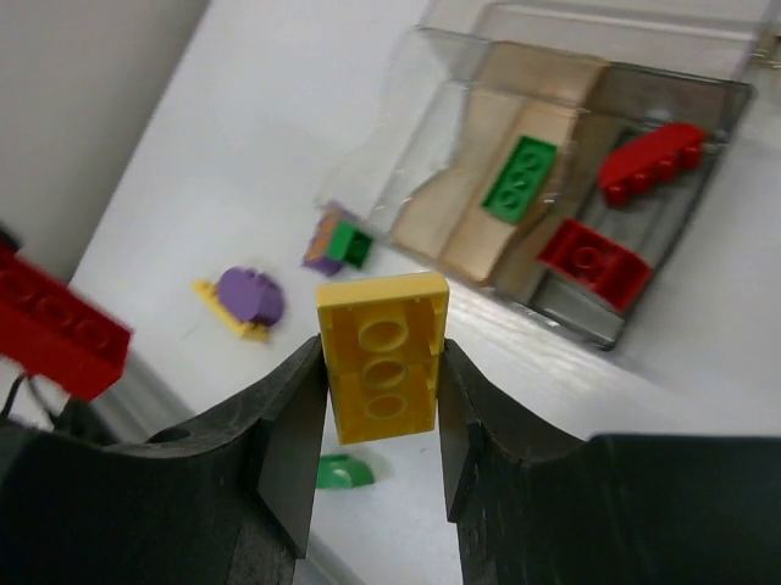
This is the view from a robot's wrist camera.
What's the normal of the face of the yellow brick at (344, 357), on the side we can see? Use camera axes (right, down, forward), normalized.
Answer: x=0.20, y=0.65, z=-0.73
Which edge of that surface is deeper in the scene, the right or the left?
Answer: the right edge
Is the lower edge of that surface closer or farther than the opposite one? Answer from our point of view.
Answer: farther
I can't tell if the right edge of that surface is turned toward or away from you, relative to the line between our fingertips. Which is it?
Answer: away from me
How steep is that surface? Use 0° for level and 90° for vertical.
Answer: 68°
